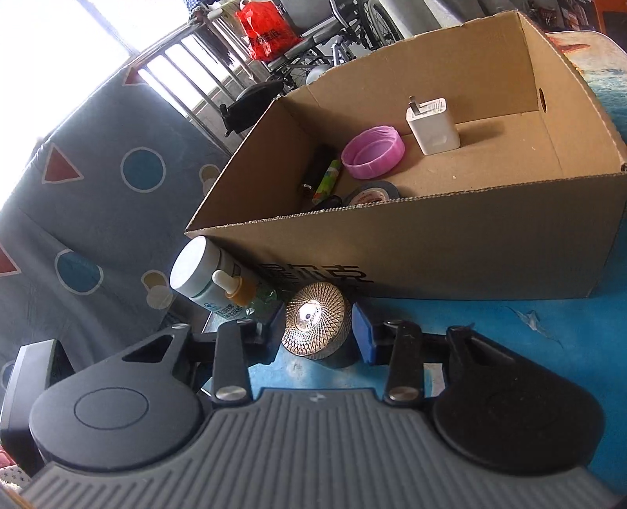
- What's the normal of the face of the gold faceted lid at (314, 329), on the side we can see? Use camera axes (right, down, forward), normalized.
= x=-0.47, y=-0.50, z=-0.73
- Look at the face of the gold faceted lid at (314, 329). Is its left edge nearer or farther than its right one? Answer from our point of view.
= farther
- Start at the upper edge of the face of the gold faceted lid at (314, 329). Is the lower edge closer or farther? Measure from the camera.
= closer
